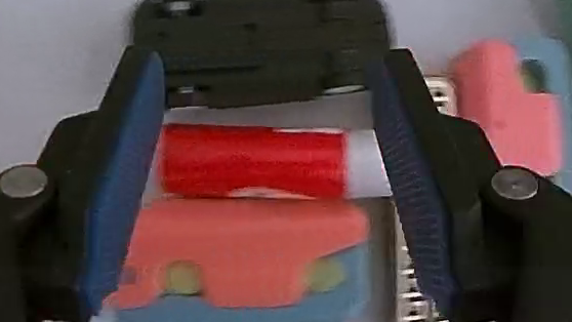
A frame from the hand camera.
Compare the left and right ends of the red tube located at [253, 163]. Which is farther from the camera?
left
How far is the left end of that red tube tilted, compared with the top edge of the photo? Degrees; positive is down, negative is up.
-1
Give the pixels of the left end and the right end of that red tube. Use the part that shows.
[160, 160] and [346, 163]
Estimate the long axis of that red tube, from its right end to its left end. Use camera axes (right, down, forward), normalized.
x=-0.99, y=-0.01, z=0.10
